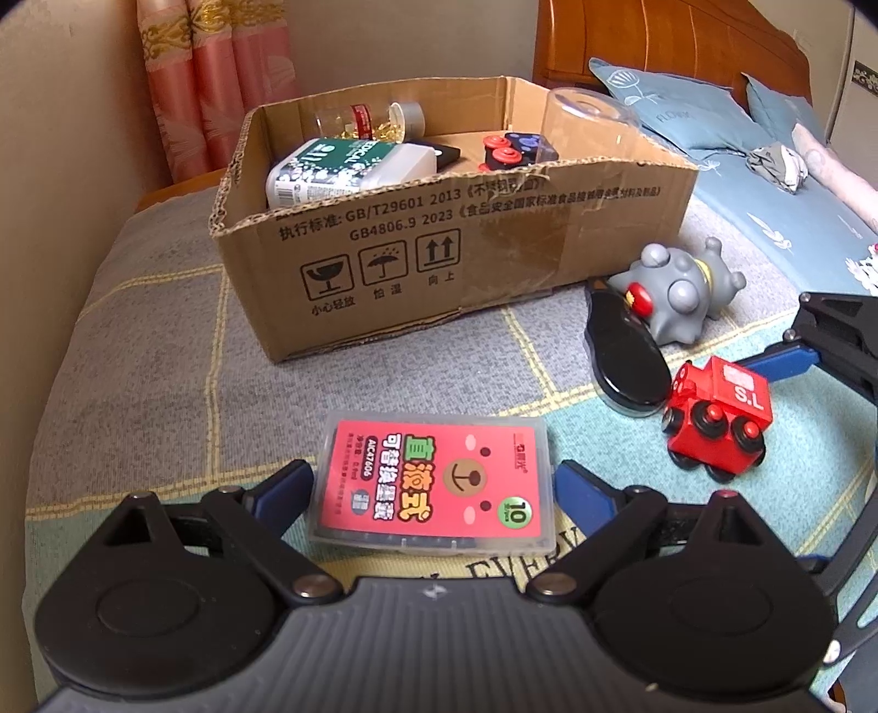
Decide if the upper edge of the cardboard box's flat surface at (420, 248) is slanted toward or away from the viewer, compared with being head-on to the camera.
toward the viewer
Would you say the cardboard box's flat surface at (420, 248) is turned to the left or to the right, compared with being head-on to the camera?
to the right
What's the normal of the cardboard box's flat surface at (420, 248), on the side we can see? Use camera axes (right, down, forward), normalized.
[0.35, 0.72, -0.60]
